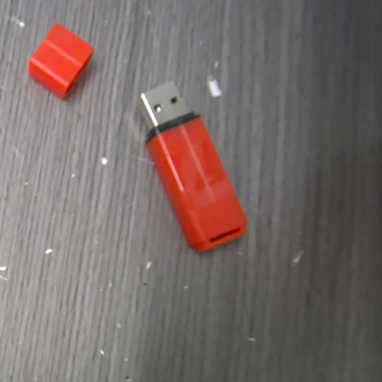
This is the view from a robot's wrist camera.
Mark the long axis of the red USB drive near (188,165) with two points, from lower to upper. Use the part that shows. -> (224,244) and (152,87)
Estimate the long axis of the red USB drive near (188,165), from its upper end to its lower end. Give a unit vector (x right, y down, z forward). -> x=0.42, y=0.91, z=-0.08
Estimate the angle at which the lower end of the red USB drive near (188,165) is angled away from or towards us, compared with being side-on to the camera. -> 9° towards
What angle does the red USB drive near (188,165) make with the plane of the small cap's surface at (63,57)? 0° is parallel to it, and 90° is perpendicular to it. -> 1°
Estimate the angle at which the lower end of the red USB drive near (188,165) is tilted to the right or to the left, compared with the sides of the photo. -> 25° right
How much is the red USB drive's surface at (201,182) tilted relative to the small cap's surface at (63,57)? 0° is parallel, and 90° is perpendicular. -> 2°
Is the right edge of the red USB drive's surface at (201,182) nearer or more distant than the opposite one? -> more distant
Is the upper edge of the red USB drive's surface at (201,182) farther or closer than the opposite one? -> farther
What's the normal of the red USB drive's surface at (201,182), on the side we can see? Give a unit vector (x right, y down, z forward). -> x=0.51, y=-0.27, z=-0.82
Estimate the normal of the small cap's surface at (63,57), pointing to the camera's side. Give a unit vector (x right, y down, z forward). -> x=0.48, y=-0.28, z=-0.83
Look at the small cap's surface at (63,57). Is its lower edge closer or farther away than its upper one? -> closer
